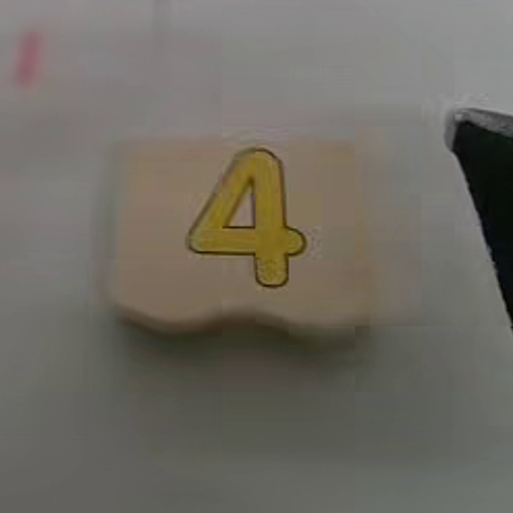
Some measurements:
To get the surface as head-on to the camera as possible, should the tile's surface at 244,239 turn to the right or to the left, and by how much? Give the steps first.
Normal (right, down, forward): x=0.07, y=-0.46, z=-0.89
Result: Turn it 4° left.
